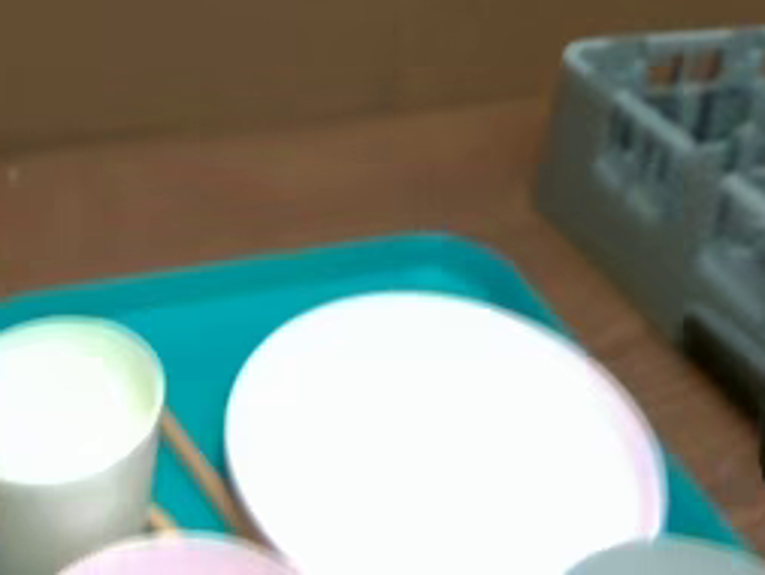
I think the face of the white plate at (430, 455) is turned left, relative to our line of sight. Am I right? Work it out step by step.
Normal (right, down, forward): [0.11, -0.78, -0.61]
Result: No.
